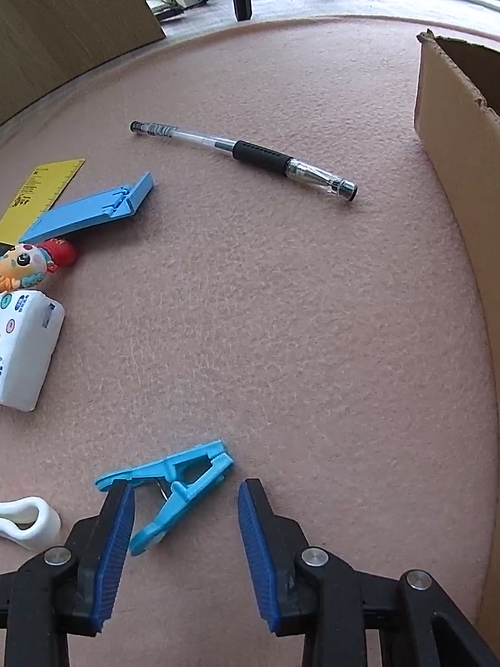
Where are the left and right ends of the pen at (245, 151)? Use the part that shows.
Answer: (130, 125) and (355, 194)
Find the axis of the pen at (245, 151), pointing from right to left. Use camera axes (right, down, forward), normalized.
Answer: [-0.78, -0.53, 0.35]
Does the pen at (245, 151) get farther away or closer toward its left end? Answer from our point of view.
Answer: farther away
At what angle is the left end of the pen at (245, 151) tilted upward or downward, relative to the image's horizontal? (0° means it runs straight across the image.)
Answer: 17° up
